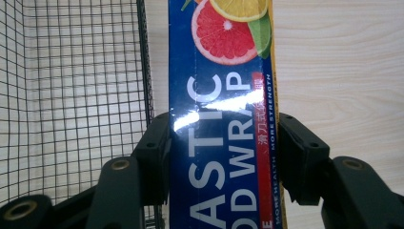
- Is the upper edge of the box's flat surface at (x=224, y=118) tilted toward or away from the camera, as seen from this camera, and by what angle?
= away from the camera by 7°
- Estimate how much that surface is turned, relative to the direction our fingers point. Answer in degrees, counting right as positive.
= 0
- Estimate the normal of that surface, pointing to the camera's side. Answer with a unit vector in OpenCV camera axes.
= [0.00, -0.15, -0.99]
